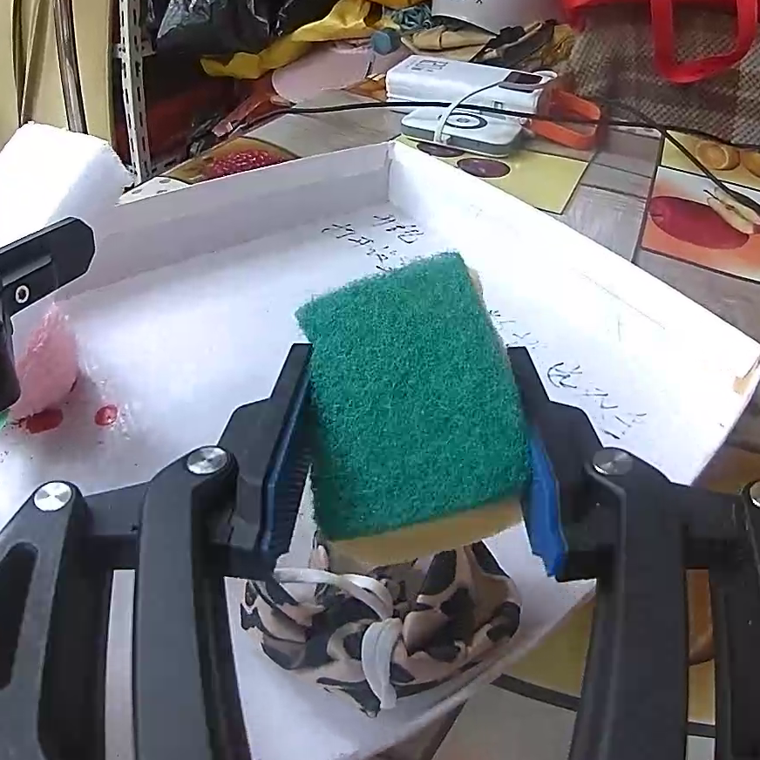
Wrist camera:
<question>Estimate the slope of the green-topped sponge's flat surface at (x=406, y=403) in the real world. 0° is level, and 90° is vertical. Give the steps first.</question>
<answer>Normal (right, down, forward): [-0.24, -0.38, -0.89]
Up: [0.01, -0.68, -0.74]
Result: 24°.</answer>
